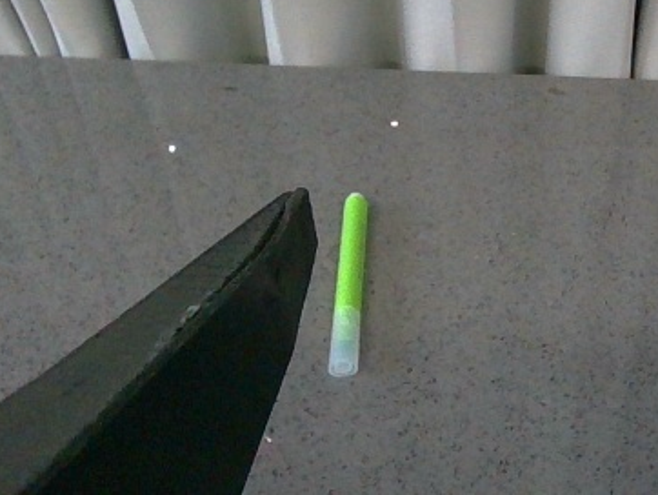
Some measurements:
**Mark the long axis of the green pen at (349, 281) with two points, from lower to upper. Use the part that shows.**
(342, 375) and (357, 193)

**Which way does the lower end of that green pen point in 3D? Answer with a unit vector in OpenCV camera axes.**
[-0.06, 0.72, -0.69]

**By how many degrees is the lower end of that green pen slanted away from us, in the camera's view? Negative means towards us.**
-42

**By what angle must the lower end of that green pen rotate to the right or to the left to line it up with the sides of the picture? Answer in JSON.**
{"turn": "right", "degrees": 5}

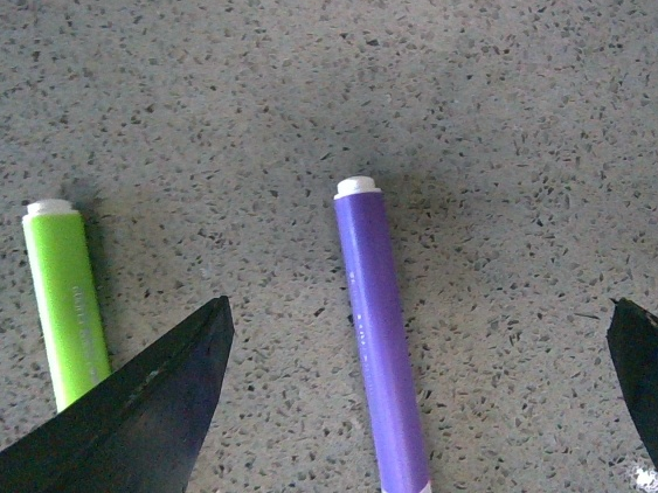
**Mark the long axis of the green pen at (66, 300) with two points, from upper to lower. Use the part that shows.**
(47, 199) and (86, 402)

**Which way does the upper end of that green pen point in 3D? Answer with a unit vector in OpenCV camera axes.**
[-0.22, -0.97, 0.02]

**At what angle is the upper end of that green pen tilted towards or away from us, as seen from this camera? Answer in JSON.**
{"direction": "away", "degrees": 2}

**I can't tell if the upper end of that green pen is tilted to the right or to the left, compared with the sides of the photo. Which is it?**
Left.

